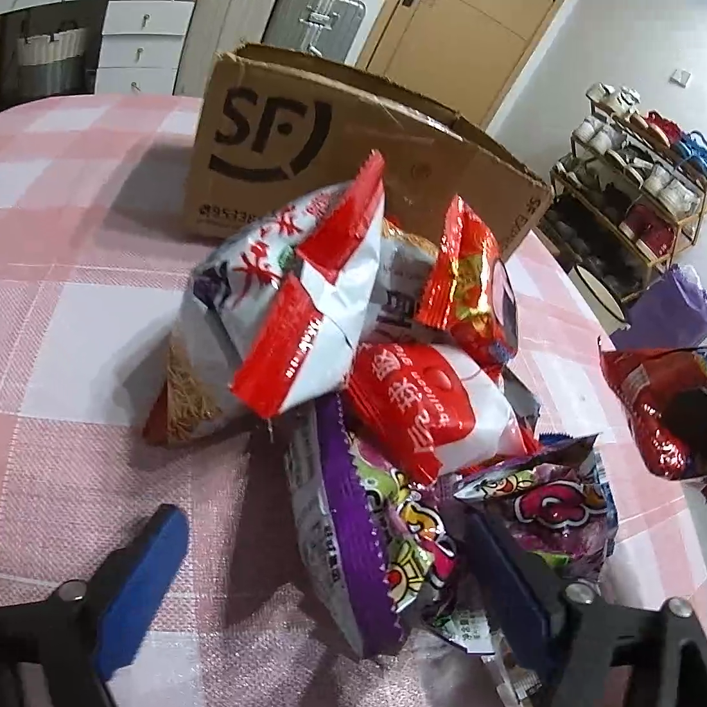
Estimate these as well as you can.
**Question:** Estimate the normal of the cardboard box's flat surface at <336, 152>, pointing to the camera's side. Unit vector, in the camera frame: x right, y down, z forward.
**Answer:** [0.06, 0.73, -0.68]

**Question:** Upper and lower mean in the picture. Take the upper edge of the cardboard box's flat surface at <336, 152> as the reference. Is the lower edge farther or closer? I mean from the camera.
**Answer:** Farther.

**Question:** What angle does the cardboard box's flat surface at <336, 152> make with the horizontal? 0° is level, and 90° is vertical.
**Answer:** 88°.

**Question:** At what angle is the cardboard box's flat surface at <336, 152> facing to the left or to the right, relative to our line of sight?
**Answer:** Right by 2°.

